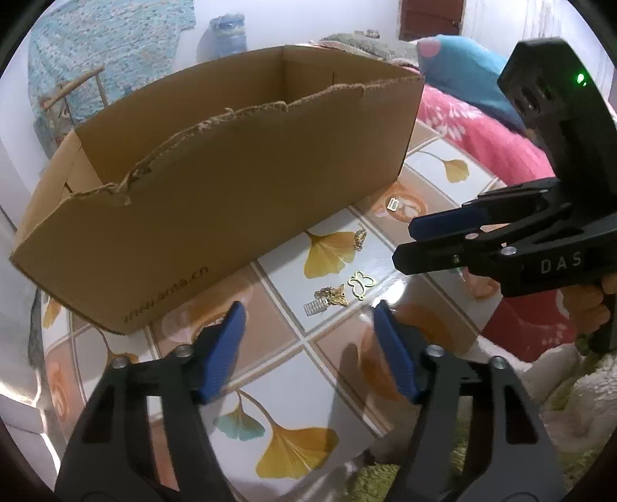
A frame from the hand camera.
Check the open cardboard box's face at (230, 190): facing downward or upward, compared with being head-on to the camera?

down

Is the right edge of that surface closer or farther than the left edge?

farther

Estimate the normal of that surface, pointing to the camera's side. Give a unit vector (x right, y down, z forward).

(0.60, 0.68, -0.42)

